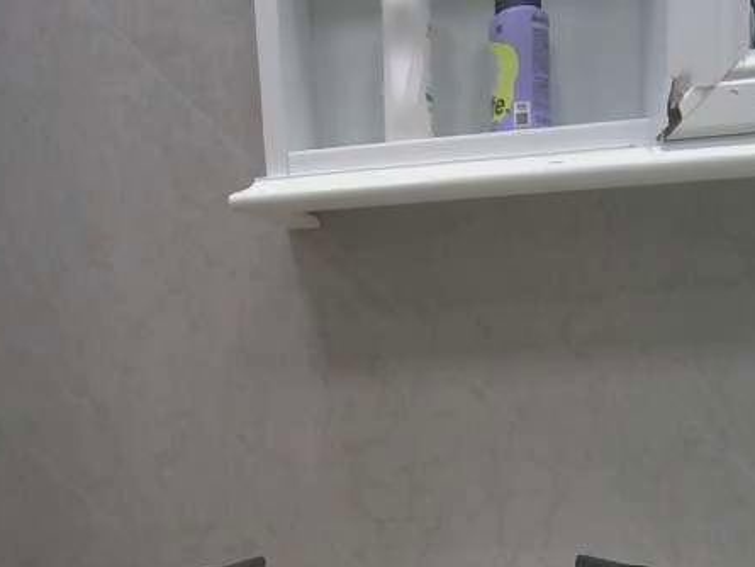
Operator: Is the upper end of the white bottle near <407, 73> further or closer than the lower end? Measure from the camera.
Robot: further
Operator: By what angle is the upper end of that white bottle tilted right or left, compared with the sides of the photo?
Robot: right by 1 deg
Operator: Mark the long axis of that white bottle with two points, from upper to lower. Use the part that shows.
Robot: <408, 0> and <406, 140>
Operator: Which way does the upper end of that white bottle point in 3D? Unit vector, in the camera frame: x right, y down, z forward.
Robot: (0.01, -1.00, 0.08)
